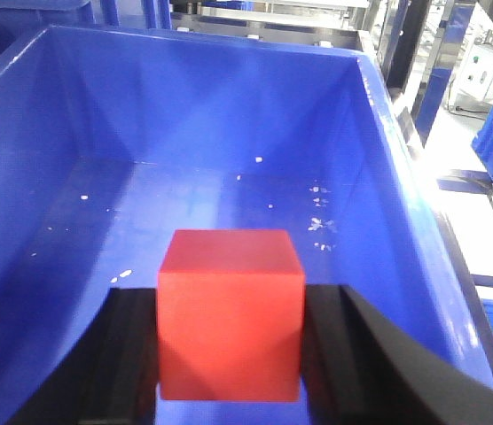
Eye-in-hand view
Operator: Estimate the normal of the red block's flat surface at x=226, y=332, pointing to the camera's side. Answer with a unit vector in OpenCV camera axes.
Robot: [0.07, 0.28, -0.96]
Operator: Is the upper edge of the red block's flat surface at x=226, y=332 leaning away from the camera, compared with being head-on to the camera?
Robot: no
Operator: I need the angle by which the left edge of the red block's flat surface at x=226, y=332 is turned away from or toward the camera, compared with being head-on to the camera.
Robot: toward by 2°
